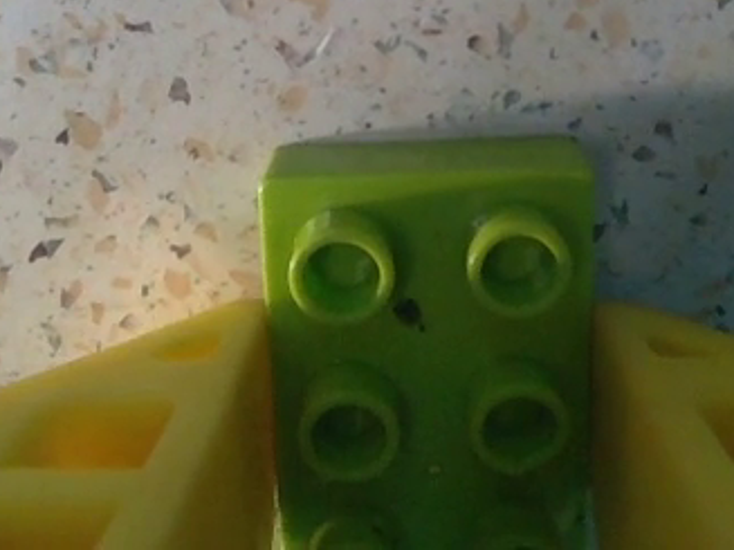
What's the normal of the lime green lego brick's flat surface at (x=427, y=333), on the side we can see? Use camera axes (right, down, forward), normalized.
(-0.04, 0.40, -0.92)

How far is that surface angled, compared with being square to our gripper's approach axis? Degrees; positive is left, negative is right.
-1

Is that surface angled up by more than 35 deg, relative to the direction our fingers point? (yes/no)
no

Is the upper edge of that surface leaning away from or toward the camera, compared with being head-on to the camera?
toward

